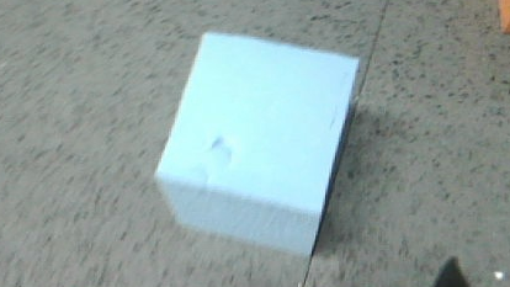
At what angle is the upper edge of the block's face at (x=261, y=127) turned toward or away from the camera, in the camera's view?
27 deg away

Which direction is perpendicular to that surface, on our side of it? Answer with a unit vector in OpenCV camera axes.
x=-0.02, y=-0.43, z=-0.90

